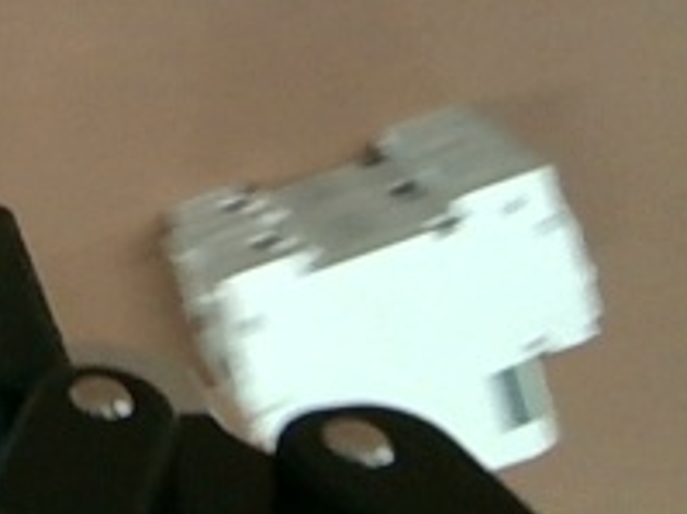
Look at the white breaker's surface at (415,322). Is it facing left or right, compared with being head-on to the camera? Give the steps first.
Normal (right, down, forward): (0.39, 0.45, -0.80)
Result: right

